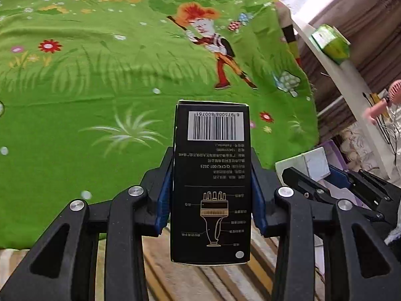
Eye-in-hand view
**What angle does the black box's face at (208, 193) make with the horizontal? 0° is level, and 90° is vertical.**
29 degrees.

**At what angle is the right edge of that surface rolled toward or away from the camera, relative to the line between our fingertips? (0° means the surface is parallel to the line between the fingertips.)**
3 degrees away from the camera.

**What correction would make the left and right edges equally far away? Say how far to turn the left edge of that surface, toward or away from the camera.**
Turn it 3 degrees away from the camera.

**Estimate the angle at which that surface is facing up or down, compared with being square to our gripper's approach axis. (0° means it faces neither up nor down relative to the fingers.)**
40 degrees up.

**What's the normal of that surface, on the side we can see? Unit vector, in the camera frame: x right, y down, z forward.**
x=0.02, y=-0.18, z=-0.98

